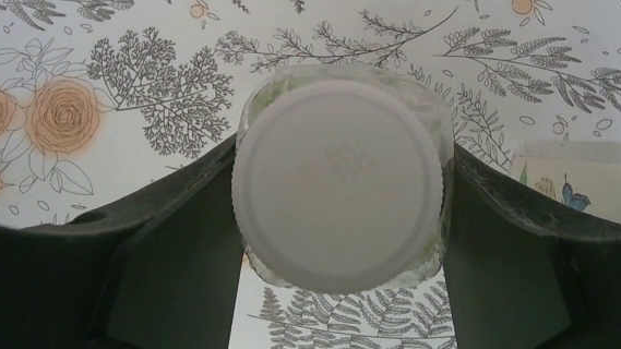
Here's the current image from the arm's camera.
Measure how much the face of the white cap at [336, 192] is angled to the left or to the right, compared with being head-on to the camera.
3° to the left
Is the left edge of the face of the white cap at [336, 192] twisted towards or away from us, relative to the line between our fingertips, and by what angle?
2° away from us
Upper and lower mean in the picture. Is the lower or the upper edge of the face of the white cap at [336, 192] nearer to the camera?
the upper edge
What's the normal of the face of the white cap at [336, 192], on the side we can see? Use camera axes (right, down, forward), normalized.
(-0.12, 0.10, -0.99)
